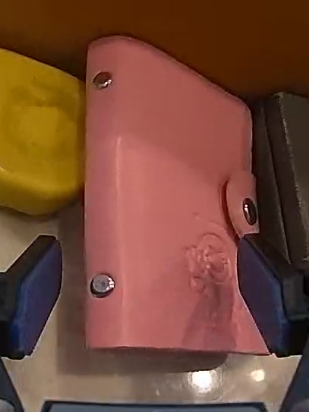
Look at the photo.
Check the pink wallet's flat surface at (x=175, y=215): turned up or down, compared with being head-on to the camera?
Up.
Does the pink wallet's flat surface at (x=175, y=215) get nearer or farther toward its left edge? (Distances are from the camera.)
Nearer.
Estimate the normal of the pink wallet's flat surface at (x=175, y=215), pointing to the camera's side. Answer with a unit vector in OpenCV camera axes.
(0.65, -0.27, -0.71)
